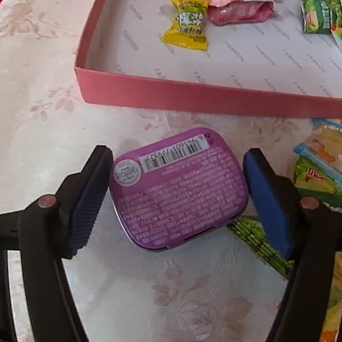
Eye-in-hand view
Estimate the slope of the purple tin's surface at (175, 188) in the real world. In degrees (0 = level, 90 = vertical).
7 degrees
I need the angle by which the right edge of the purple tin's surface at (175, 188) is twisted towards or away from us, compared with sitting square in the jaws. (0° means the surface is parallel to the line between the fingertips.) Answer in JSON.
{"direction": "away", "degrees": 1}
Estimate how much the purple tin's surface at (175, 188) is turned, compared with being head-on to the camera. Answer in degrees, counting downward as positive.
-8
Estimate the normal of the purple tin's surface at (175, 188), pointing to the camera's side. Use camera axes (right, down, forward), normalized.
[0.02, -0.21, -0.98]
